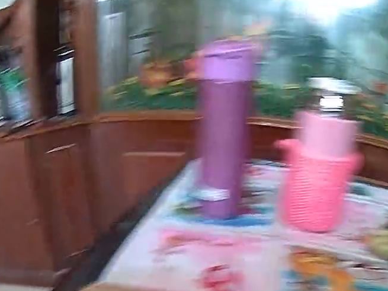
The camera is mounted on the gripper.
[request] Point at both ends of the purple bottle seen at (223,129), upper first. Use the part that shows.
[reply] (230,40) and (217,219)
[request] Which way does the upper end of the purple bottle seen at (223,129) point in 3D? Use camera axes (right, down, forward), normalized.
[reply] x=0.03, y=-0.97, z=-0.25
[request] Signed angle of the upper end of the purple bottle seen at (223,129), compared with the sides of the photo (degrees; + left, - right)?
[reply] -4
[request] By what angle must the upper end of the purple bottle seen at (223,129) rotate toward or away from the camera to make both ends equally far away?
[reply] turn it 12 degrees away from the camera
